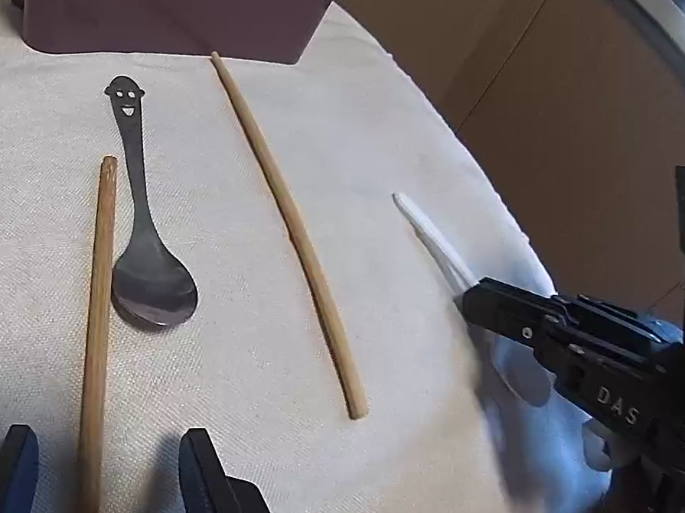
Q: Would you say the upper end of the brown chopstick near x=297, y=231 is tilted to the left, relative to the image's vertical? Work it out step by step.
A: Ends: upper x=211, y=53; lower x=360, y=418
Result: Yes
